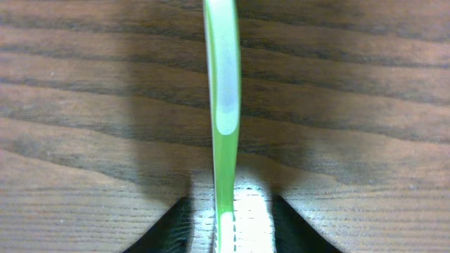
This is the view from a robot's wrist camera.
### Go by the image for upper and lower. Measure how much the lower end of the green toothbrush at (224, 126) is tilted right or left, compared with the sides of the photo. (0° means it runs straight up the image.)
0°.

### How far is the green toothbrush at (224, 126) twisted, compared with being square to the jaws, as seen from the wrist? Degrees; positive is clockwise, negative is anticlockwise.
0

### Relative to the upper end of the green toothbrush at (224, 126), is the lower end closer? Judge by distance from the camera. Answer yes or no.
No.

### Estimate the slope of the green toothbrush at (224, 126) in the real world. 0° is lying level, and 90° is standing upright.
0°.

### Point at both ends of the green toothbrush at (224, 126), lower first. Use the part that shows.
(224, 252) and (224, 0)

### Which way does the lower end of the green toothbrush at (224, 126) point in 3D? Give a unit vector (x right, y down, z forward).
[0.00, 0.96, 0.29]

